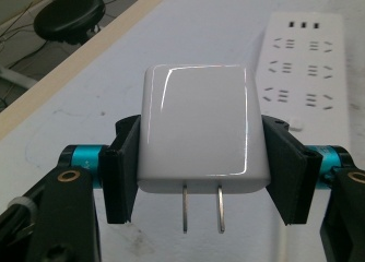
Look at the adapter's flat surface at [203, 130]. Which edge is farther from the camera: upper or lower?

The upper edge.

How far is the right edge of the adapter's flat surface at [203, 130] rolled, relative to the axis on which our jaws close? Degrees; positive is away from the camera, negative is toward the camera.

-4

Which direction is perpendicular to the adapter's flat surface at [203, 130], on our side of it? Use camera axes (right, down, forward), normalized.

x=-0.05, y=-0.38, z=-0.92

